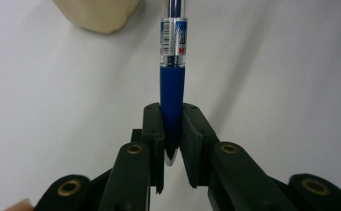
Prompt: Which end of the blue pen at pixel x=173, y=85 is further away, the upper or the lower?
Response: Lower.

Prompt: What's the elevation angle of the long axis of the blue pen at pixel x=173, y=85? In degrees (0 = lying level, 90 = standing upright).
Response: 45°.

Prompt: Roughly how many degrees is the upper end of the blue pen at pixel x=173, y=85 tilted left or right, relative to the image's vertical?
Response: Right by 1°.

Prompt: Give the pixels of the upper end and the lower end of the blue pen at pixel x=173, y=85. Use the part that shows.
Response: x=174, y=0 and x=171, y=165

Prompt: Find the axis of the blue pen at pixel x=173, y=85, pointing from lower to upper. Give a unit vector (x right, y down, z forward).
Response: (0.01, -0.92, -0.38)

